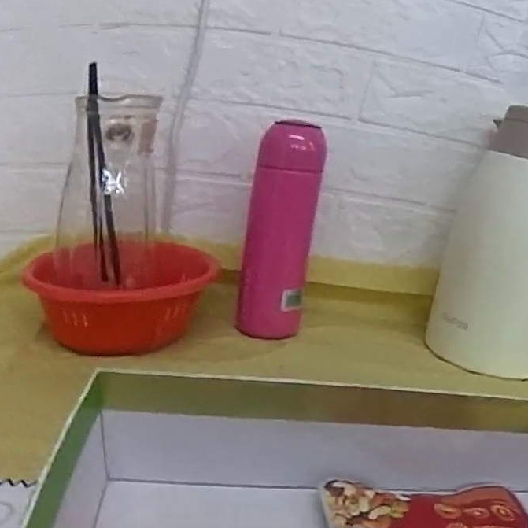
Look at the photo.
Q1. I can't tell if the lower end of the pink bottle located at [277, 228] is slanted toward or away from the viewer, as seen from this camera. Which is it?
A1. away

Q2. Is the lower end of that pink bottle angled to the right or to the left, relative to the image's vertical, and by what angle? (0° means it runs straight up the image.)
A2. 9° left

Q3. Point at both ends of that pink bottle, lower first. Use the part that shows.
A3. [263, 338] and [298, 120]

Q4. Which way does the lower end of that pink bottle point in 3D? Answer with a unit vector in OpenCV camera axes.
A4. (-0.11, 0.97, 0.21)

